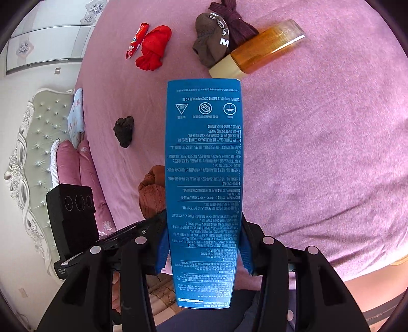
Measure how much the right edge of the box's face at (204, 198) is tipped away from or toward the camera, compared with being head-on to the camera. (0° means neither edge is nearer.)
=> toward by 4°
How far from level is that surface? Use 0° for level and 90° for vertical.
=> 38°
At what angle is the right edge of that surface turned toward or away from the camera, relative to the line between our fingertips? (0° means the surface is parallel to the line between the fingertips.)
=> toward by 4°
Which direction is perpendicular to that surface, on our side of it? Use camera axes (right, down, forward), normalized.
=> (-0.07, 0.03, -1.00)
